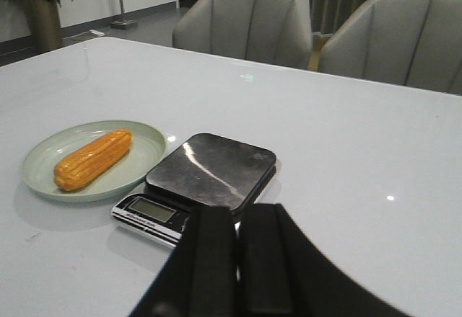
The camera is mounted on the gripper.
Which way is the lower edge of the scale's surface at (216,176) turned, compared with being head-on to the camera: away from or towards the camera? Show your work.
Normal (right, down, forward): x=0.00, y=-0.82, z=-0.57
Result: Towards
